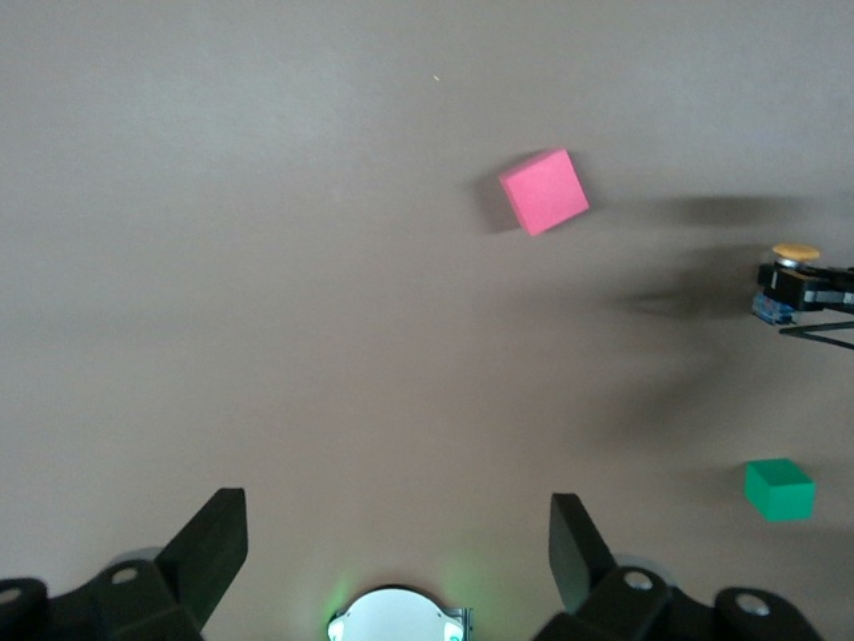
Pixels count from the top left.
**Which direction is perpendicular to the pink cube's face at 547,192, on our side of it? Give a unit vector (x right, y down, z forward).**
[-0.05, 0.31, -0.95]

